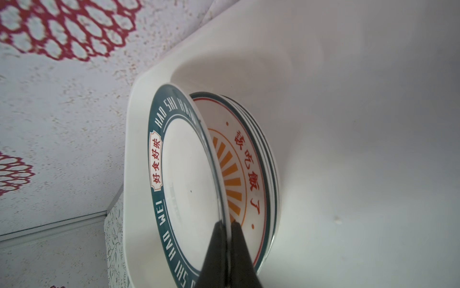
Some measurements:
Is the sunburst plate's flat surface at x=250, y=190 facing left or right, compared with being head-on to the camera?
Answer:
Left.
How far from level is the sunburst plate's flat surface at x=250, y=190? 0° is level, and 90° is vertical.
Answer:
3°.
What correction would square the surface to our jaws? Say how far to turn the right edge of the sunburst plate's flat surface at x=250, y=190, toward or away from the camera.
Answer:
Turn it away from the camera by 39°.
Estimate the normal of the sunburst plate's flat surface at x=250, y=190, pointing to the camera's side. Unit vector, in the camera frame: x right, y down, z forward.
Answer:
x=-0.62, y=-0.01, z=-0.78
